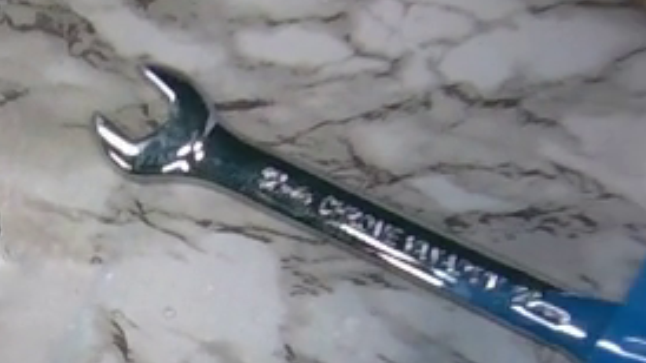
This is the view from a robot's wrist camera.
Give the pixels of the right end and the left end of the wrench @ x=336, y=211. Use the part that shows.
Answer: x=599, y=338 and x=103, y=100
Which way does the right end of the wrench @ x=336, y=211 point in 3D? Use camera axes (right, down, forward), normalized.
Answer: [0.88, 0.47, 0.06]
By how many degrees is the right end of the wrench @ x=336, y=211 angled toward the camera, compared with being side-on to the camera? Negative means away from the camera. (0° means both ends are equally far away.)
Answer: -5
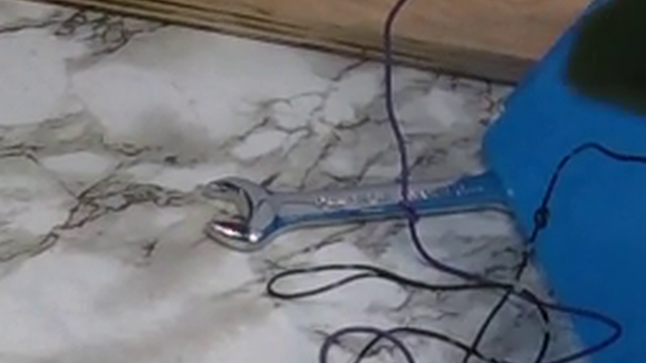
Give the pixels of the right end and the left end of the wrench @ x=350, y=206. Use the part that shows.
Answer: x=506, y=195 and x=204, y=216
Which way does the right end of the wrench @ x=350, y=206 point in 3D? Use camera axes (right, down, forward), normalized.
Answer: [0.83, -0.03, 0.56]
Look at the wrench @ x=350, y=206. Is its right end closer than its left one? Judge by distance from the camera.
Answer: No
